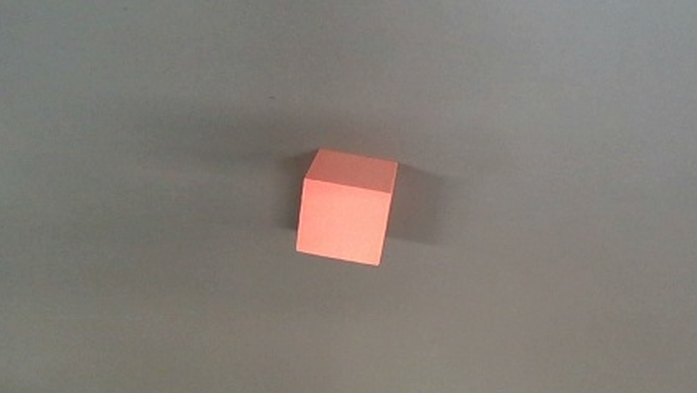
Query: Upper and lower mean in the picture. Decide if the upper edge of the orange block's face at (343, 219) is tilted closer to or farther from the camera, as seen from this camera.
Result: Closer to the camera
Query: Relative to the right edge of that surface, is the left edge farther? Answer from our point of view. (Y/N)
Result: Y
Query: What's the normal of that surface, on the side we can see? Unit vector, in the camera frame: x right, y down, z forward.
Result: [-0.16, 0.41, -0.90]
